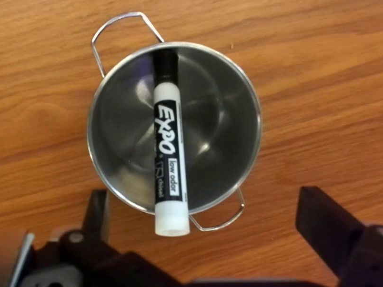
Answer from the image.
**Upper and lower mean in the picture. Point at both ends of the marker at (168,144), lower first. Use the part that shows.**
(172,236) and (164,49)

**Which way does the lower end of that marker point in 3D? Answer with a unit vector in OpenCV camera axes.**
[0.07, 0.92, -0.38]

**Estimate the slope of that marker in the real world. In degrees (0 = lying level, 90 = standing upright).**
38 degrees.

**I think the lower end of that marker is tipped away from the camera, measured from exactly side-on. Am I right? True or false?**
False.

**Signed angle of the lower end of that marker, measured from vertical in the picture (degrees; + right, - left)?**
3

